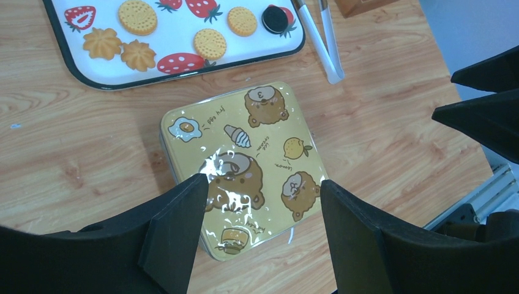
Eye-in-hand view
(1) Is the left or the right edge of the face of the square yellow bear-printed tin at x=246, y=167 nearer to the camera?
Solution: left
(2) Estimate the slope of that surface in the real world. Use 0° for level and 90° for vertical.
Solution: 1°
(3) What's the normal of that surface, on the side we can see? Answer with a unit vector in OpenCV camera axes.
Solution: x=0.37, y=-0.21, z=-0.90
